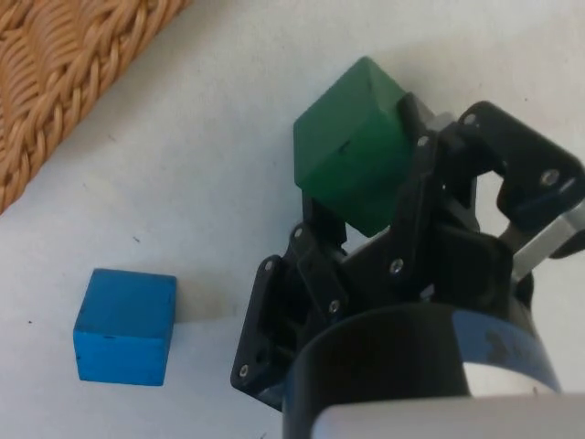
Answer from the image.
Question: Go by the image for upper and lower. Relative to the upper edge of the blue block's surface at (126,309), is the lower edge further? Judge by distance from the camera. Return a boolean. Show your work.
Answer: Normal (right, down, forward): x=0.19, y=-0.73, z=-0.65
Result: false

